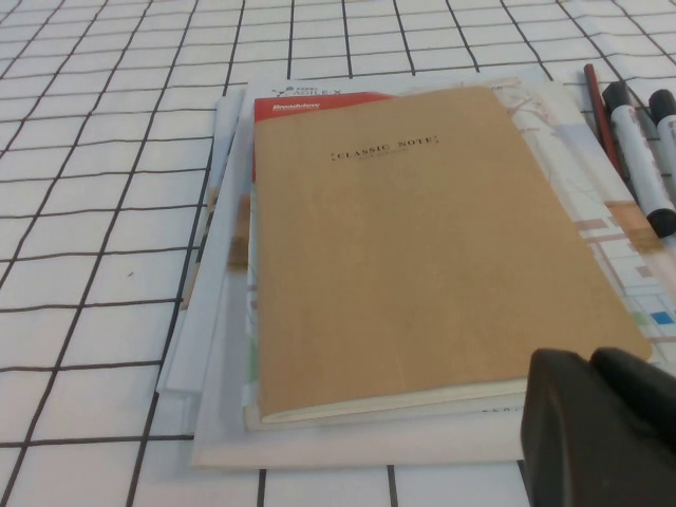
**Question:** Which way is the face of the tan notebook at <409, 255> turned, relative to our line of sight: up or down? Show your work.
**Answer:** Normal (right, down, forward): (-0.08, -0.75, -0.65)
Result: up

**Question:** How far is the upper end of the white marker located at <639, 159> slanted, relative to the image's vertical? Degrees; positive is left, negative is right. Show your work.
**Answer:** Ends: upper <609, 84>; lower <668, 235>
Result: 21

